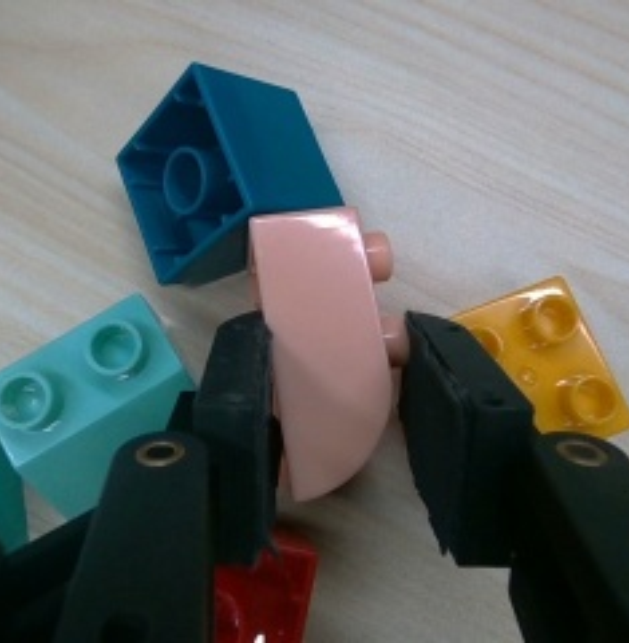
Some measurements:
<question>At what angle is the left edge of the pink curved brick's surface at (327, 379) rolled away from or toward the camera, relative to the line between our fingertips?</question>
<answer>Toward by 3°</answer>
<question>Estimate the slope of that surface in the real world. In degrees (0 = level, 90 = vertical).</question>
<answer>8°</answer>
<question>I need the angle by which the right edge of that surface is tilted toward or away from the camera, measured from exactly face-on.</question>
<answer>Away by 7°</answer>
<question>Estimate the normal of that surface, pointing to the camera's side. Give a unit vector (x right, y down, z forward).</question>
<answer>[0.10, -0.08, -0.99]</answer>
